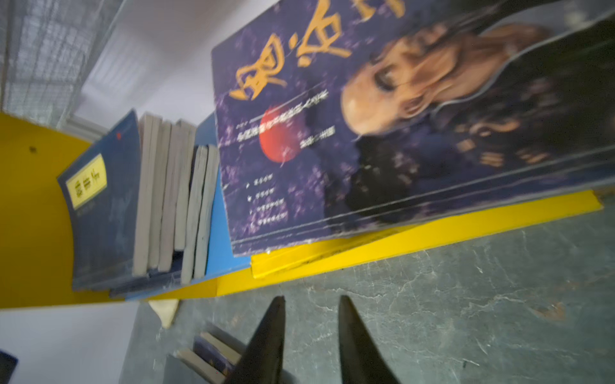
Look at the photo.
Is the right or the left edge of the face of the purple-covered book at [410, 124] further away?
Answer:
left
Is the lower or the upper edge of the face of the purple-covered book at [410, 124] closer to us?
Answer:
lower
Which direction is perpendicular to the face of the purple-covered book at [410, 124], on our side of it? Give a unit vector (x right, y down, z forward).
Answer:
(-0.54, -0.15, -0.83)
